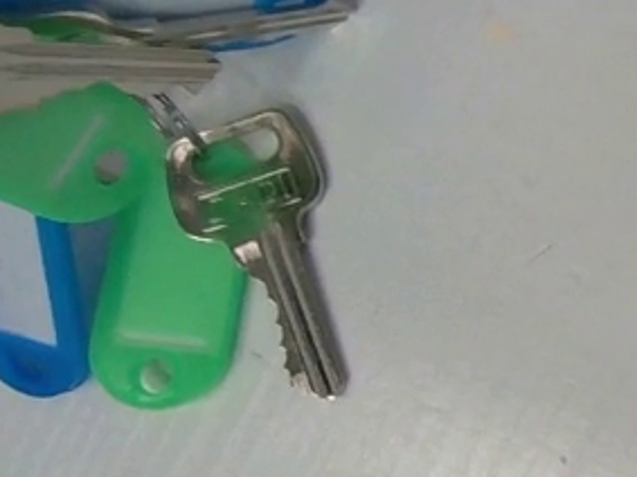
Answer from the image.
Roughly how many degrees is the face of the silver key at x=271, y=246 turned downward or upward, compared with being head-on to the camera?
5° up
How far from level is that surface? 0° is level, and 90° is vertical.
21°
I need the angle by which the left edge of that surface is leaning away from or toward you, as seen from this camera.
20° away
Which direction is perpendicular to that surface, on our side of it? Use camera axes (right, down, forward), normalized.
[-0.30, -0.09, -0.95]
